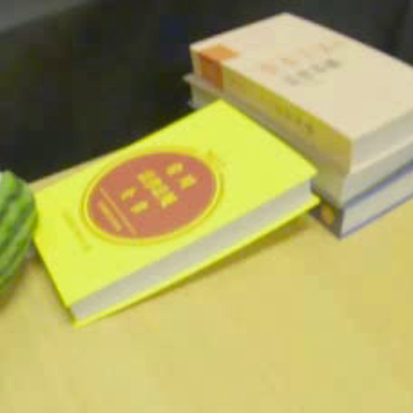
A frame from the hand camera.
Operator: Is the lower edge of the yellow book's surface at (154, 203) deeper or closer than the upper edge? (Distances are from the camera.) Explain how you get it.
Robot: Normal (right, down, forward): x=-0.15, y=-0.71, z=-0.69
Result: Closer
